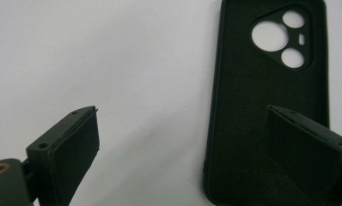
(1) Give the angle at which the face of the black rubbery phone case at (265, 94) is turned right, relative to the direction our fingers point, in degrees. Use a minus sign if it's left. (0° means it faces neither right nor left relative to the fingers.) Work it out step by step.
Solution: Normal (right, down, forward): [-0.03, -0.25, -0.97]
Fingers: [-0.06, -0.30, 0.95]
Result: -5
